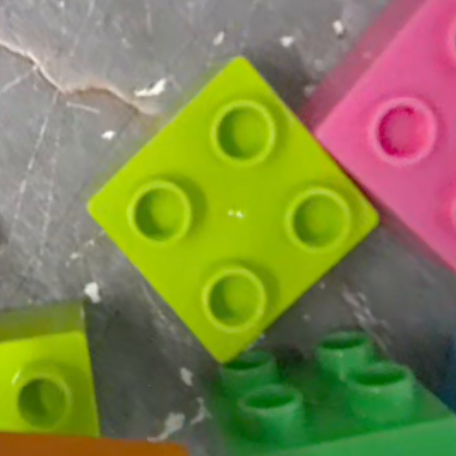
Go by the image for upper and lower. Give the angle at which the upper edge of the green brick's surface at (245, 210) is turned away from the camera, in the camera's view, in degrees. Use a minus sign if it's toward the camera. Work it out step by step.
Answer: Normal (right, down, forward): [0.13, 0.15, -0.98]
Result: -8
